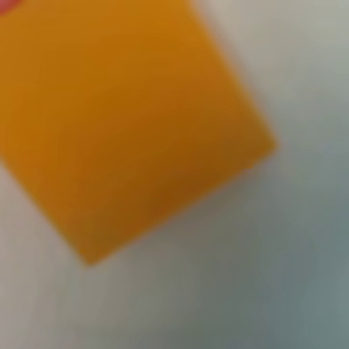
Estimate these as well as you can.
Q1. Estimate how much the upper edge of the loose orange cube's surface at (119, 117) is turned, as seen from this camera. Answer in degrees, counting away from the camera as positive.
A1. -6

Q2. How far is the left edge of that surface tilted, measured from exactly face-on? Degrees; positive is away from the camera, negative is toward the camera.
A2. -6

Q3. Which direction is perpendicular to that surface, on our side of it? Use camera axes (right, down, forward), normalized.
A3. (0.16, 0.16, -0.97)

